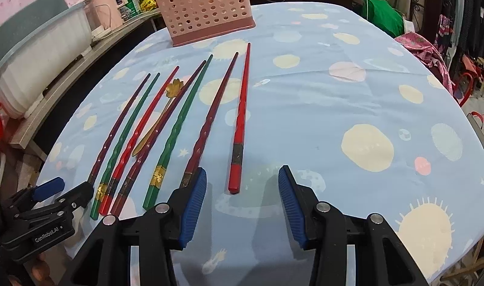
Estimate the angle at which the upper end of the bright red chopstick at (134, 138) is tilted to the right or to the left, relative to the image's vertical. To the right by 27°.
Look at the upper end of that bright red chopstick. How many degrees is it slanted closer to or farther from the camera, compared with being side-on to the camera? Farther from the camera by 34°.
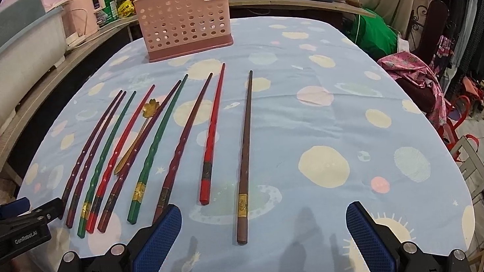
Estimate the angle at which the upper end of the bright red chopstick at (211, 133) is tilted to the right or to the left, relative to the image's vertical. To the right by 8°.
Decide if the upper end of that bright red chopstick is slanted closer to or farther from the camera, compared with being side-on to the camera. Farther from the camera.
